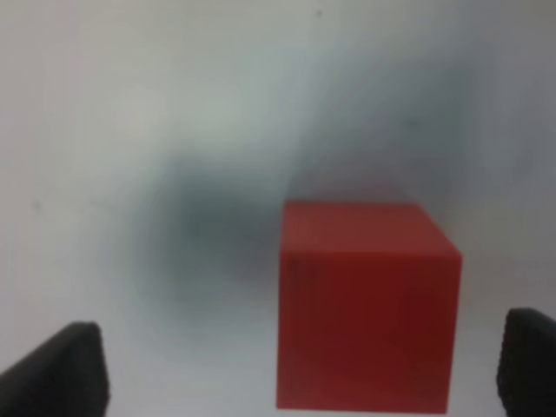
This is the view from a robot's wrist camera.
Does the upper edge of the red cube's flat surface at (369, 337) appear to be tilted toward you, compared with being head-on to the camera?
Yes.
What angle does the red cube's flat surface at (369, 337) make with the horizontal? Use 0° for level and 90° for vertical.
1°.
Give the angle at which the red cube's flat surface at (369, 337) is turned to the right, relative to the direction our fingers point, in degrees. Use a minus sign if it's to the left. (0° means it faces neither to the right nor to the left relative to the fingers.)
-2
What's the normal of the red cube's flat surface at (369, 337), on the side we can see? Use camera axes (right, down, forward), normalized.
[-0.01, 0.21, -0.98]
